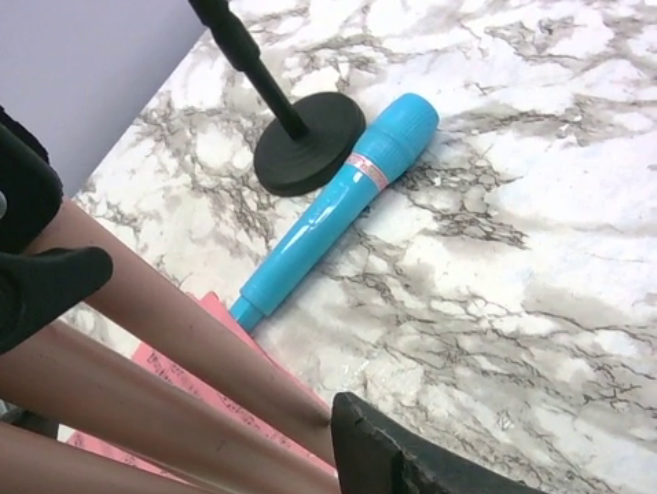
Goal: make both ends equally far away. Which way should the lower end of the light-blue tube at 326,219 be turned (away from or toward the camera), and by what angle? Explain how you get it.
Ends: lower 236,322; upper 428,102
Axis, upper to lower (right, down, forward): x=-0.66, y=0.75, z=-0.07
Result: Turn it 6° away from the camera
